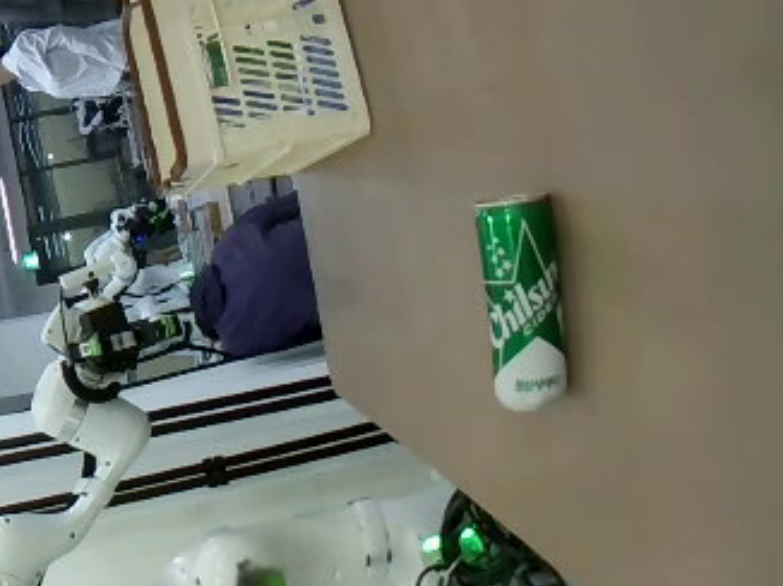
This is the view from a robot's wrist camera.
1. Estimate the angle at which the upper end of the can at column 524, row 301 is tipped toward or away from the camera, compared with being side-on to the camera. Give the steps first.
Ends: upper column 510, row 196; lower column 534, row 407
Axis, lower to upper (right, down, forward): [-0.14, -0.98, -0.10]
Result: toward the camera by 8 deg
